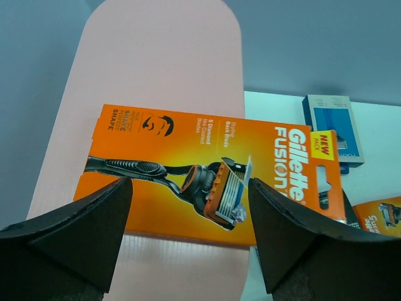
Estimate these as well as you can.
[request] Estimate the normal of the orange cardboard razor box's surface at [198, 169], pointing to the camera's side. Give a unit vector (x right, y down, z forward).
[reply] [0.03, -0.39, -0.92]
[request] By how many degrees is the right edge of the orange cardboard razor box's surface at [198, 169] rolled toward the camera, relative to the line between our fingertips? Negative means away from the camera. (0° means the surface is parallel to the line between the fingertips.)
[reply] -2
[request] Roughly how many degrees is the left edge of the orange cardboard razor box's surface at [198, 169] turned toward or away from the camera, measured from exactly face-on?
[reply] Toward the camera by 2°.
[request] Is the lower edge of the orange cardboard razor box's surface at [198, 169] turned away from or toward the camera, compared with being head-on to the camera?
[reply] Toward the camera.
